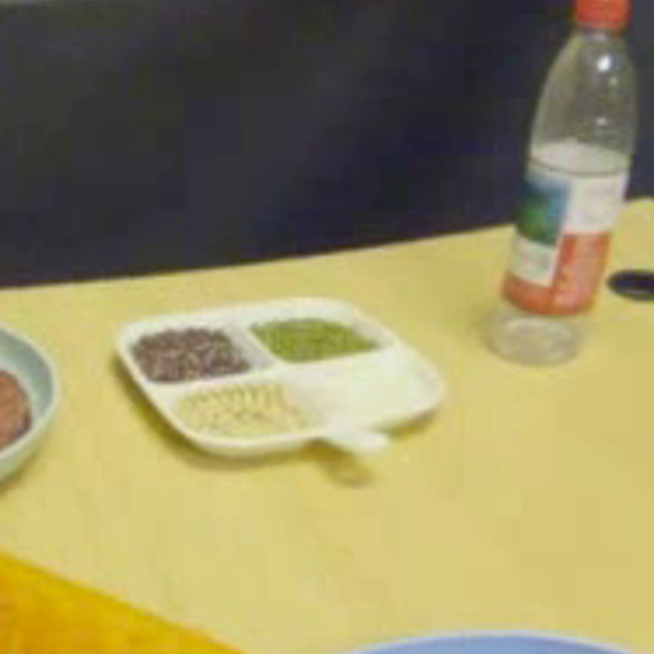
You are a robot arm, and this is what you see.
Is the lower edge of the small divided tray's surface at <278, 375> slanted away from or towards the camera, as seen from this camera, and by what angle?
towards by 60 deg
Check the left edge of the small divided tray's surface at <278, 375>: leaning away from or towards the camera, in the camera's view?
towards
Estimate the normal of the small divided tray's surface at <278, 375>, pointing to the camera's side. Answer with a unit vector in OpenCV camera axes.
(0.11, -0.89, -0.45)
